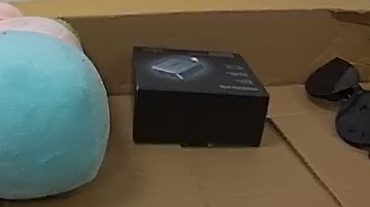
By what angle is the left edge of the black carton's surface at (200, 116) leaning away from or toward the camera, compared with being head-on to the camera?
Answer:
8 deg toward.
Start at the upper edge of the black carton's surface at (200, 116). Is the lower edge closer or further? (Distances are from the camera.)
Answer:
Further.
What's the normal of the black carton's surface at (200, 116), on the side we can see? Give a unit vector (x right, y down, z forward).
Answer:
(0.10, 0.39, -0.92)
